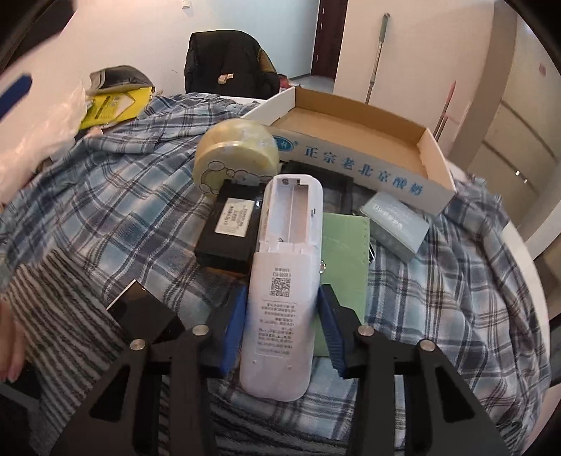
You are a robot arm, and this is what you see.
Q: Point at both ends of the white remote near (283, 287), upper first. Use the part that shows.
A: (292, 173) and (272, 399)
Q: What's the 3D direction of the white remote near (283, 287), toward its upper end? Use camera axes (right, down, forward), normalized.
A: [0.09, -0.89, 0.45]
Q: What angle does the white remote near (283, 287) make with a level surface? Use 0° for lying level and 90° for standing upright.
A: 10 deg
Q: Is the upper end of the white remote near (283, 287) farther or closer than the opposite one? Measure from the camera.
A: farther
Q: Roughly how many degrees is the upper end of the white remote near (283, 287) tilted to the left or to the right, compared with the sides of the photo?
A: right by 5 deg
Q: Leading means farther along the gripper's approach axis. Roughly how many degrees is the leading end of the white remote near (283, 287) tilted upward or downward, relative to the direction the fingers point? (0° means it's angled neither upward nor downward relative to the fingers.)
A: up by 50 deg
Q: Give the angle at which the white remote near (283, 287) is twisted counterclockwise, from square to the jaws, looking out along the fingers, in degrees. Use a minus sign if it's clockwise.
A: -7
